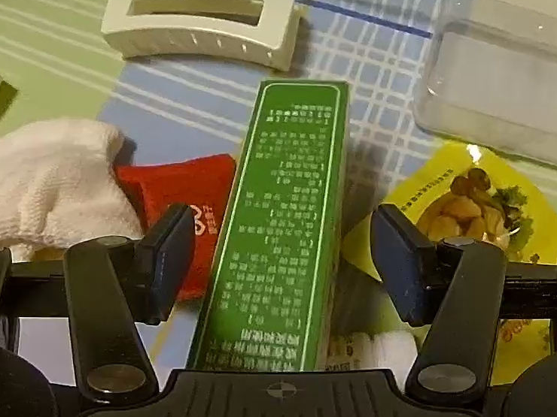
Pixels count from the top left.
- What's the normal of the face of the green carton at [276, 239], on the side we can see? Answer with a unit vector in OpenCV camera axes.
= [-0.06, -0.57, -0.82]
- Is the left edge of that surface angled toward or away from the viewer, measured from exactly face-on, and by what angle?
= Away by 4°.
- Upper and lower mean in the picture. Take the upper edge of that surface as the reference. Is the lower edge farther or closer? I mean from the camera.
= Closer.
